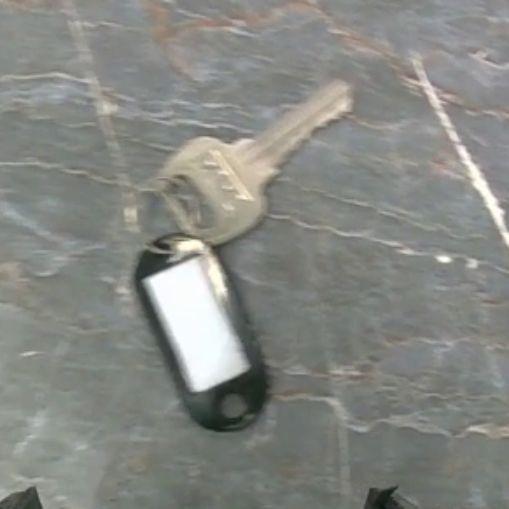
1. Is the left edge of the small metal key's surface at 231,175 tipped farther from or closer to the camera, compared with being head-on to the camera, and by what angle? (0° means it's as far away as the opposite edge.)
Closer by 3°
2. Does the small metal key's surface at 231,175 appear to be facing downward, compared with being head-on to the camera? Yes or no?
No
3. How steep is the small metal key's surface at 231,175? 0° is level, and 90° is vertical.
2°
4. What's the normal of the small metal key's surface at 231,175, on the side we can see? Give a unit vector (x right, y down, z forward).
(0.08, -0.27, -0.96)
